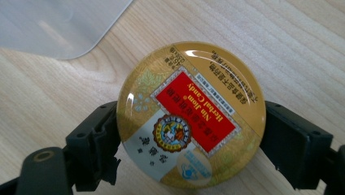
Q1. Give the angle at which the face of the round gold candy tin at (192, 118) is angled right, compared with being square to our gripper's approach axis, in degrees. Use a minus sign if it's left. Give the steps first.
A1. Normal (right, down, forward): x=-0.07, y=0.01, z=-1.00
Fingers: x=-0.01, y=-0.31, z=0.95
Result: -5

